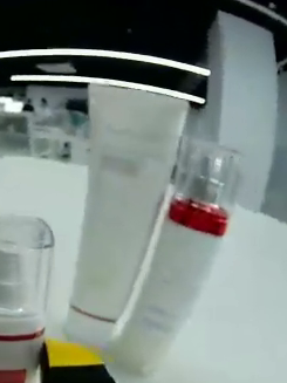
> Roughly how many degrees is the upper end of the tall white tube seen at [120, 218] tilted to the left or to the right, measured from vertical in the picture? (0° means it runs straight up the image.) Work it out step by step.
Ends: upper [138, 90]; lower [84, 342]
Result: 12 deg to the right
